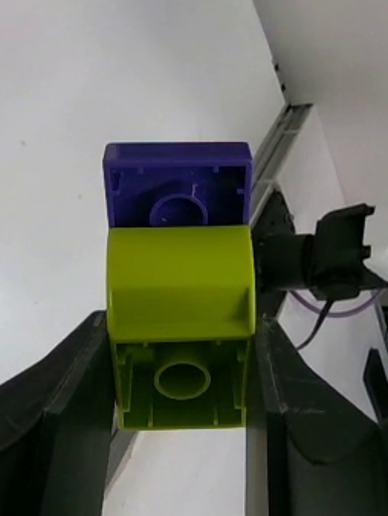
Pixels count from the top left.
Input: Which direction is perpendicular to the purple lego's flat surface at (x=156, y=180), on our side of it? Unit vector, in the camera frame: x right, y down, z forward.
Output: (0.08, 0.58, -0.81)
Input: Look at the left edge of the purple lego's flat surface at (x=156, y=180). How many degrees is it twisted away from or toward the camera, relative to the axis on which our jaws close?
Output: toward by 5°
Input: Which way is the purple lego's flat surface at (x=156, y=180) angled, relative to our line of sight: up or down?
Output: down
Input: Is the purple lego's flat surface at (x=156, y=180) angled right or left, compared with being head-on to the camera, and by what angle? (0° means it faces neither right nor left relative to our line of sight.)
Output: right by 1°
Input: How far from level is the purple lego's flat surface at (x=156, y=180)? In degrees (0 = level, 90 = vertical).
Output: 62°
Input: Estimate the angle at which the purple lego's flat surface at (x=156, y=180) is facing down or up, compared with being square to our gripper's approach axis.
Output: up by 15°
